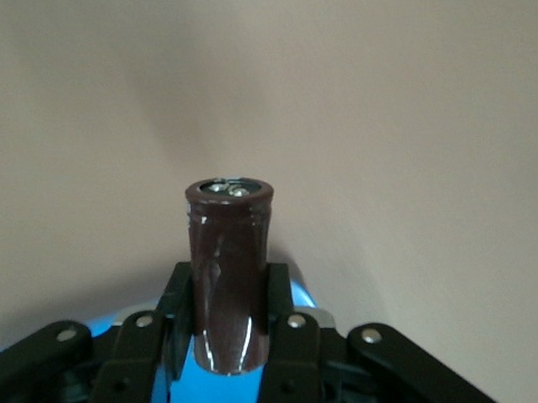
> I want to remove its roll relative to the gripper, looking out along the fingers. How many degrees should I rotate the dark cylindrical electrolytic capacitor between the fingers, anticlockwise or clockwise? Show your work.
Ends: lower x=234, y=373; upper x=225, y=178
Axis, upper to lower (right, down, forward): (0.02, 0.95, 0.31)
Fingers: (-0.02, -0.23, 0.97)
Result: Turn it 1 degree clockwise.
